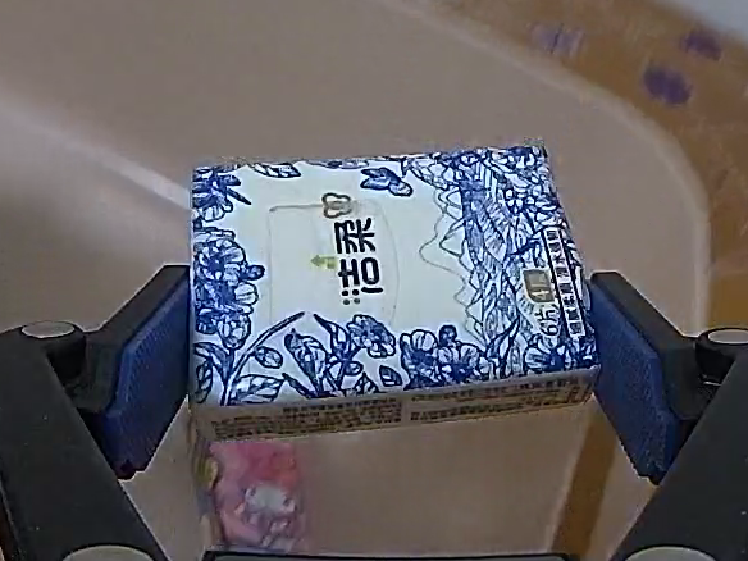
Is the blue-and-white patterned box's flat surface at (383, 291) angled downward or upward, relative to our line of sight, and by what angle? up by 28°
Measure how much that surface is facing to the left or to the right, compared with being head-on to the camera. right by 4°
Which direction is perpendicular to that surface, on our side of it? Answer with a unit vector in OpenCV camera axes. [0.05, -0.49, -0.87]
